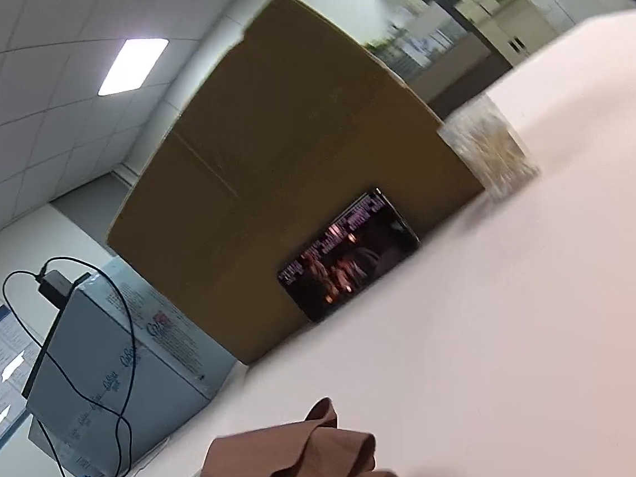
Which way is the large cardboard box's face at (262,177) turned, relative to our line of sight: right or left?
left

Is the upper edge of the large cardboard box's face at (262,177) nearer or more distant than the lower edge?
nearer

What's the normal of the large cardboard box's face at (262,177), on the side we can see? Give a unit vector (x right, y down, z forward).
x=-0.25, y=0.34, z=-0.91

